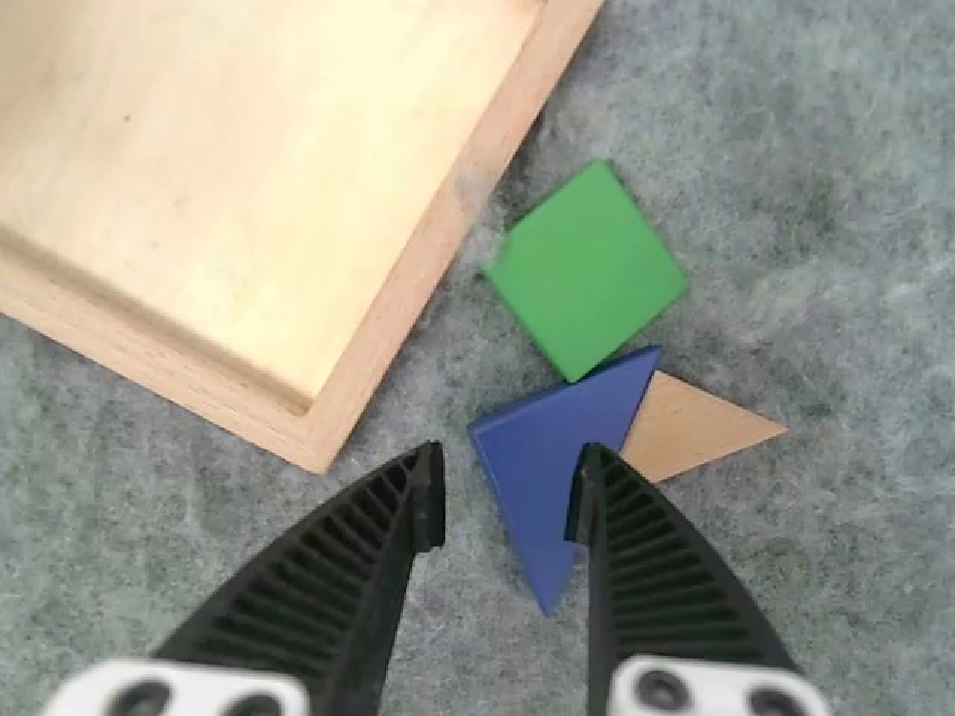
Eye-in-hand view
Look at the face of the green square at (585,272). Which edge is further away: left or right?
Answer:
The right edge.
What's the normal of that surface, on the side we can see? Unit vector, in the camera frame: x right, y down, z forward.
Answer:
[0.08, 0.11, -0.99]
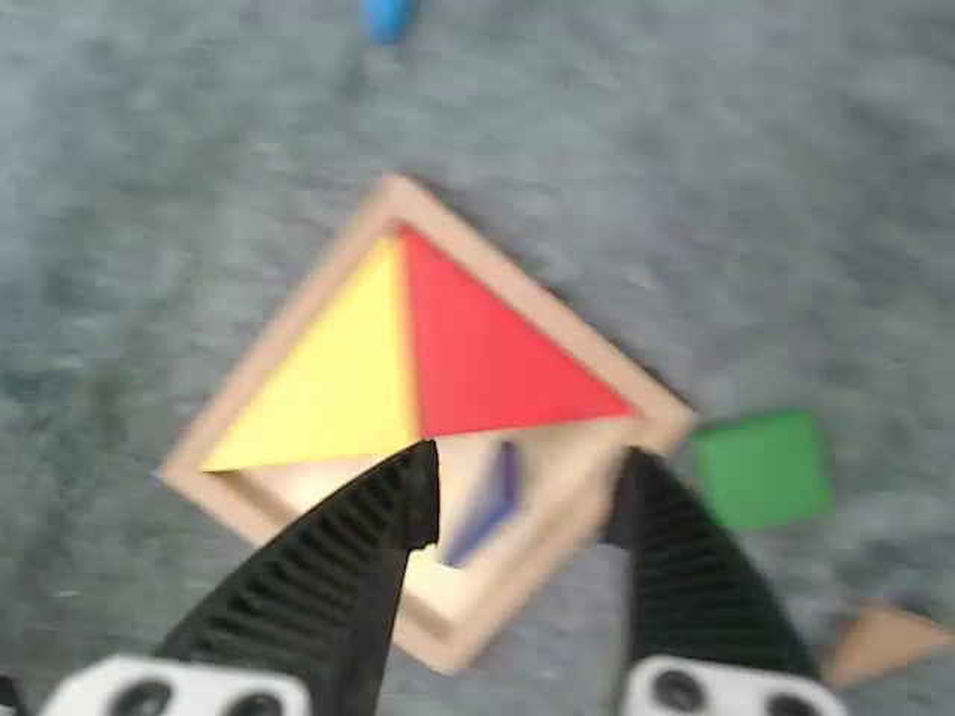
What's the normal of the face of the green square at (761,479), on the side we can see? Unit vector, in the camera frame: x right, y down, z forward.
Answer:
[-0.12, 0.22, -0.97]
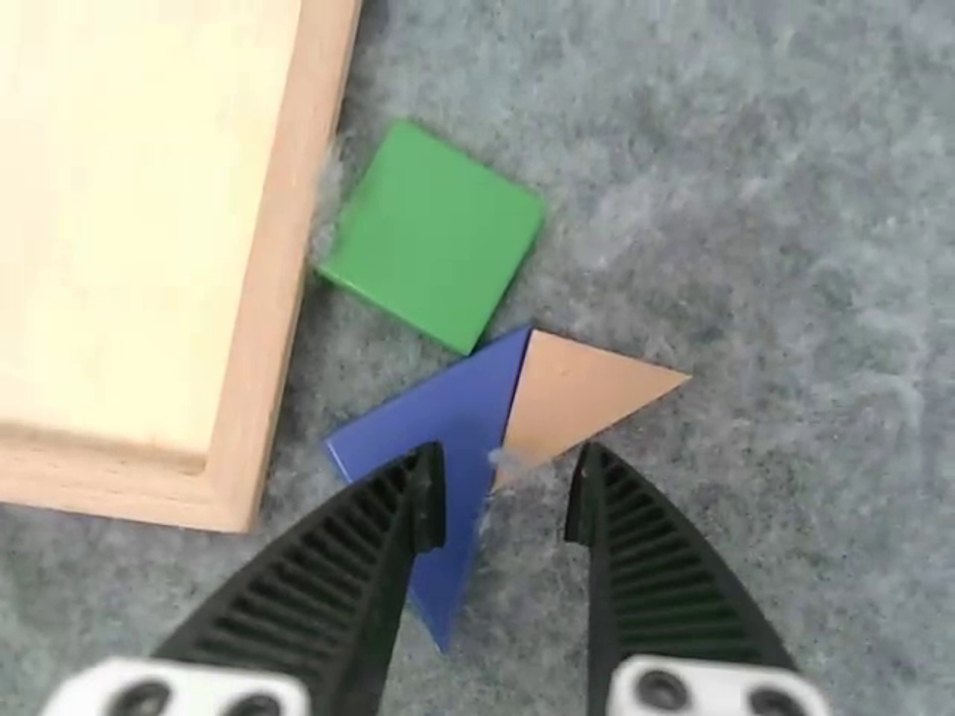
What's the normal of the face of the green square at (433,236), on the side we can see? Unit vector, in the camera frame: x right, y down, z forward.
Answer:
[0.14, -0.03, -0.99]
